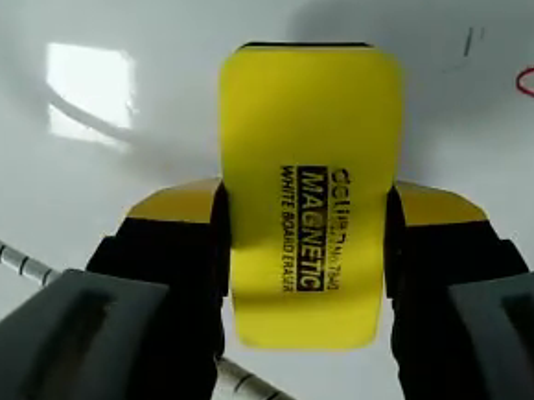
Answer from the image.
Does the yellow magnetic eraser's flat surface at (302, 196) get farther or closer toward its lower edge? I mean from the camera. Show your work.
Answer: Normal (right, down, forward): x=-0.11, y=0.40, z=-0.91
Result: farther
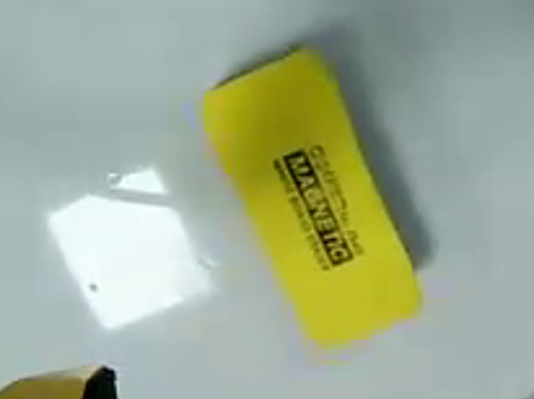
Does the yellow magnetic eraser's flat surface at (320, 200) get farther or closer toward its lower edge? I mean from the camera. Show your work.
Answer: Normal (right, down, forward): x=-0.08, y=0.25, z=-0.96
Result: farther
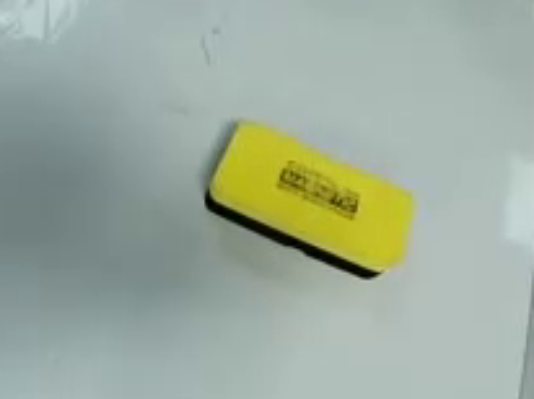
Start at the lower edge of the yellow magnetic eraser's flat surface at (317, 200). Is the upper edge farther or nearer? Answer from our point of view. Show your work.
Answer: Normal (right, down, forward): x=0.17, y=-0.32, z=-0.93
Result: farther
